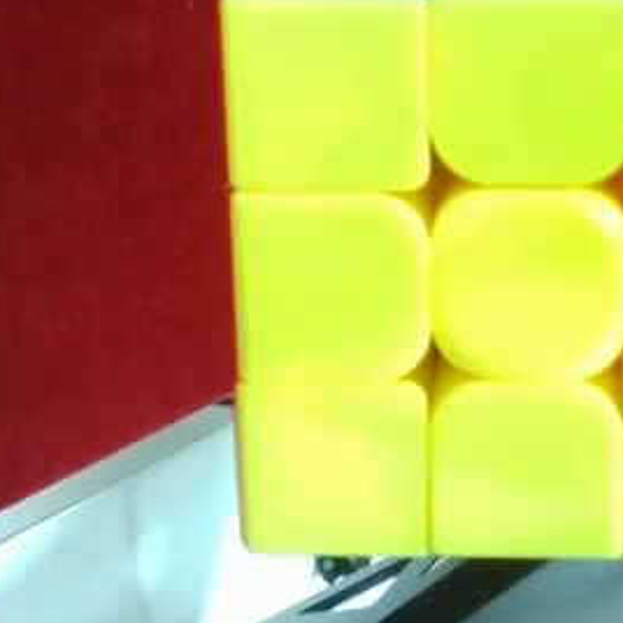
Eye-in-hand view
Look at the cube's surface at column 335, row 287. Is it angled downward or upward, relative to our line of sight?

down

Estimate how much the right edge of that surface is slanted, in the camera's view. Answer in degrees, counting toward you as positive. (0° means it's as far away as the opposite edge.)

6

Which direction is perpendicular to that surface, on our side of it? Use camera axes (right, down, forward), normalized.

(-0.12, 0.39, -0.91)

